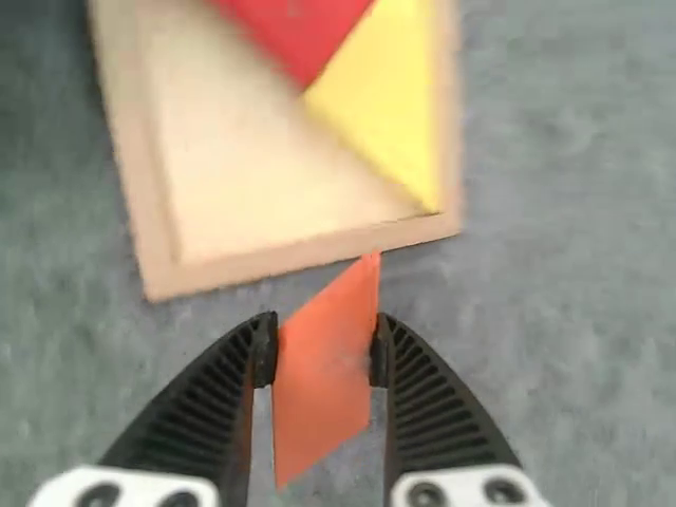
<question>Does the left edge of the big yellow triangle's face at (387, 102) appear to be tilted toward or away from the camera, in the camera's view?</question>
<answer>Toward</answer>
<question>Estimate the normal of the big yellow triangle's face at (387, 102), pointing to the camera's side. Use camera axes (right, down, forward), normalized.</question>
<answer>(0.40, 0.18, -0.90)</answer>
